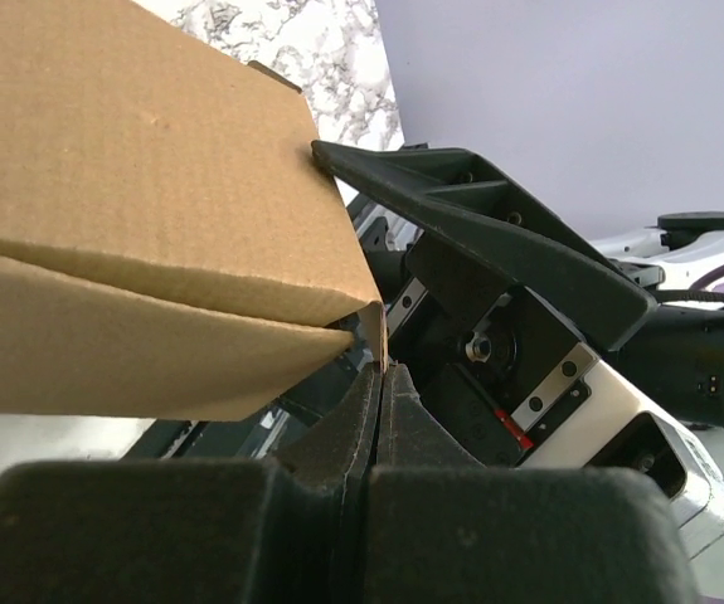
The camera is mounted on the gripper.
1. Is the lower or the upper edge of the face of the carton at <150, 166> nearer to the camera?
the lower edge
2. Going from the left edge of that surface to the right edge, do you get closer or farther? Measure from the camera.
farther
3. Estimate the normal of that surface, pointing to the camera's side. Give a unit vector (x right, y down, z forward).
[0.51, -0.60, -0.62]
